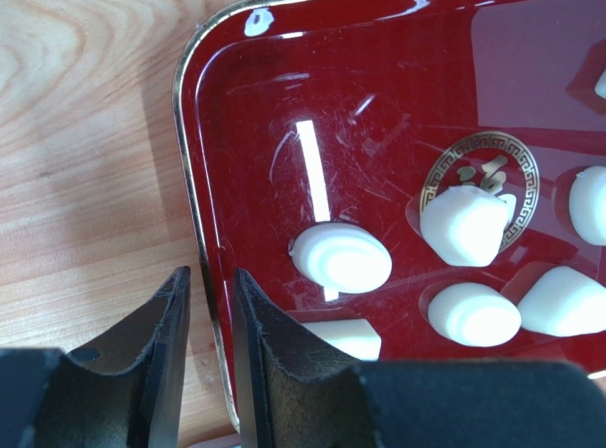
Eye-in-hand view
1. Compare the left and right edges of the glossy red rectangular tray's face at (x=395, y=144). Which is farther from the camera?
Right
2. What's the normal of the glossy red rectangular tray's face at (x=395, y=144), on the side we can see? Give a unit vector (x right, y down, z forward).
x=0.35, y=0.22, z=-0.91
